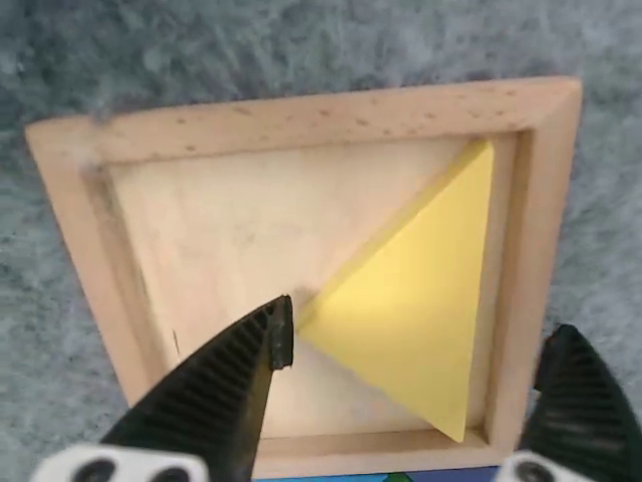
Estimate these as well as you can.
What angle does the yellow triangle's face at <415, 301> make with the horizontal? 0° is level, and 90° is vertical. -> 1°.
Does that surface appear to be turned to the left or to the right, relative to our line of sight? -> To the right.
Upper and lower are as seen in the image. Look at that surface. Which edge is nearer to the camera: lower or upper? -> The upper edge.
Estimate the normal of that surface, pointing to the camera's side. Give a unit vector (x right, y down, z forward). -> [0.08, 0.42, -0.91]
